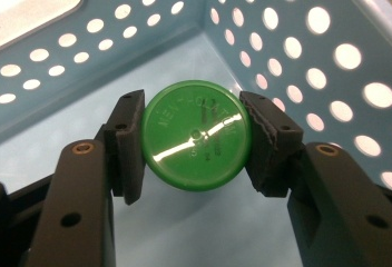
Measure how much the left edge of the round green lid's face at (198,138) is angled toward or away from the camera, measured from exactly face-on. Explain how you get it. Normal (right, down, forward): [0.15, -0.30, -0.94]
Result: 10 degrees toward.
